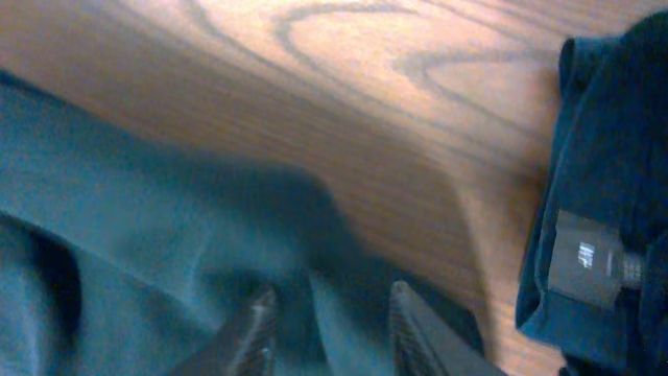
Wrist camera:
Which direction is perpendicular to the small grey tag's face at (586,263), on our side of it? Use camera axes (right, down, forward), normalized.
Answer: x=-0.17, y=-0.27, z=-0.95
